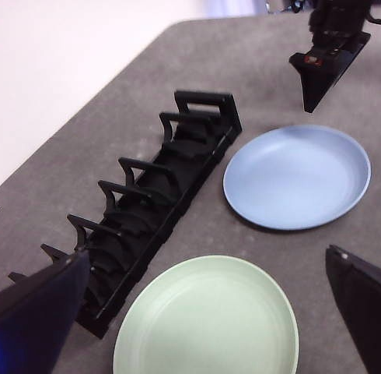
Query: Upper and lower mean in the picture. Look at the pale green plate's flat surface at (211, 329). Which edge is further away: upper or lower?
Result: The upper edge
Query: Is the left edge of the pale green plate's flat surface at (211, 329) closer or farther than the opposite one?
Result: Farther
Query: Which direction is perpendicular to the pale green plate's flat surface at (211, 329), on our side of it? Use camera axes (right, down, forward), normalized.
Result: x=-0.32, y=-0.64, z=-0.70
